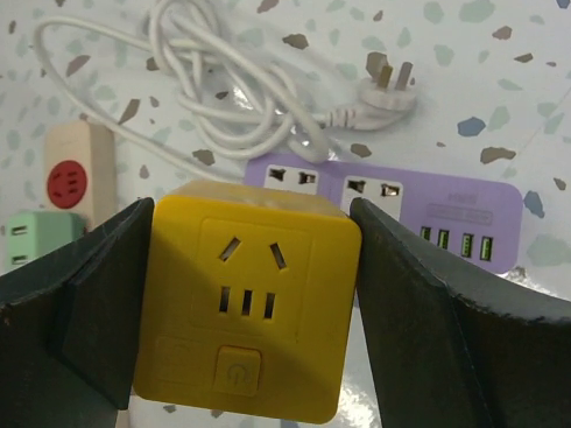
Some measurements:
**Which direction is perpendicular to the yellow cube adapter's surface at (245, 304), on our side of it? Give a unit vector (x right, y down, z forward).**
(0.04, 0.11, -0.99)

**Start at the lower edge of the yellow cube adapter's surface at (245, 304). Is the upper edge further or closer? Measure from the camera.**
closer

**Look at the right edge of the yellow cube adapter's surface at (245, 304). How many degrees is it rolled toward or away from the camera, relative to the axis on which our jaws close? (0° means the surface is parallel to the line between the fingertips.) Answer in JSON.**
{"direction": "toward", "degrees": 1}

